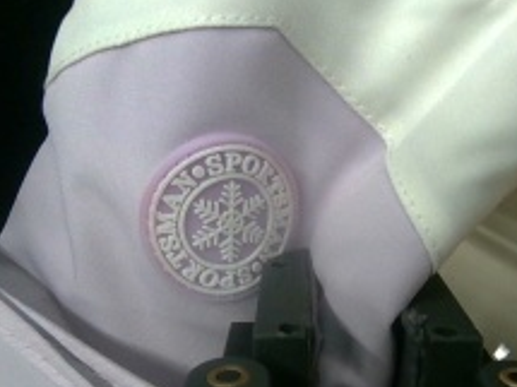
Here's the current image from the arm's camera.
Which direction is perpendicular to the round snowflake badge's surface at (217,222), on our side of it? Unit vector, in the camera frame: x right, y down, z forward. [0.06, 0.28, -0.96]
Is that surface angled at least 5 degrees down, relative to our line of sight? Yes.
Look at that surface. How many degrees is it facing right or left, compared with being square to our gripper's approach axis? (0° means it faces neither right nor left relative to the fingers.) 7 degrees right.
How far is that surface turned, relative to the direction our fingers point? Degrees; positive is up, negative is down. -7
